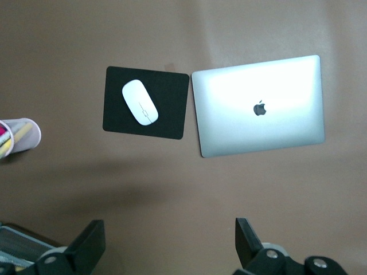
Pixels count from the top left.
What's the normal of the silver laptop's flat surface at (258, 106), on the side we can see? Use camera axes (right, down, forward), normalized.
x=-0.05, y=0.11, z=-0.99
